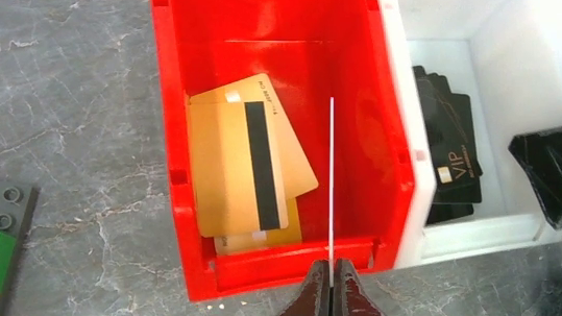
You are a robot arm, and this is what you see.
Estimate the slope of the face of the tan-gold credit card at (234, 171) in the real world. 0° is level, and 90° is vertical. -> 3°
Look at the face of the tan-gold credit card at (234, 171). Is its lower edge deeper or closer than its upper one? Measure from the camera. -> Closer
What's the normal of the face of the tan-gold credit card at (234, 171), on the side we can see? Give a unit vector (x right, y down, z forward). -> [0.17, -0.33, -0.93]
